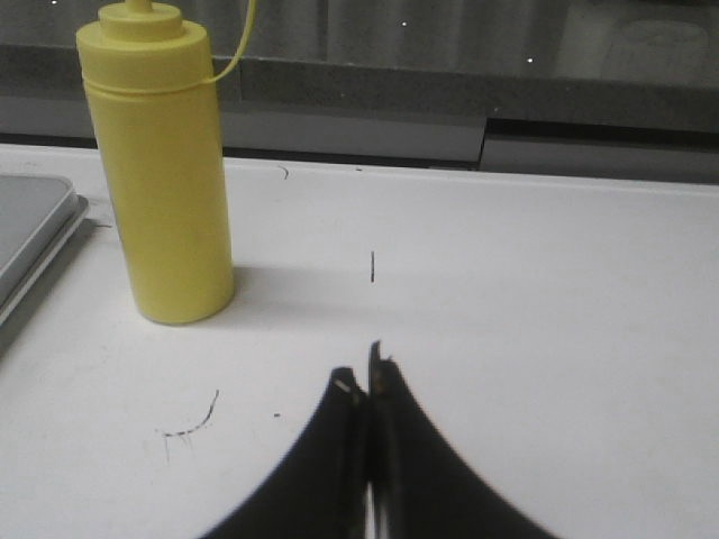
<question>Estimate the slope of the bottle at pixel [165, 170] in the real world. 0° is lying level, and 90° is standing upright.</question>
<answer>89 deg.</answer>
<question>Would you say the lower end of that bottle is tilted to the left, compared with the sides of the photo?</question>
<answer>Nope.</answer>
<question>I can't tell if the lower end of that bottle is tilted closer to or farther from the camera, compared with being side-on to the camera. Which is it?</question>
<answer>Farther.</answer>
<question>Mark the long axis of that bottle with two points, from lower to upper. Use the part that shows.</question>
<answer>[187, 322] and [139, 0]</answer>
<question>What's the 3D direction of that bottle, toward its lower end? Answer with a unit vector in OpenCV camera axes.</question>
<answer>[-0.07, 0.81, 0.59]</answer>
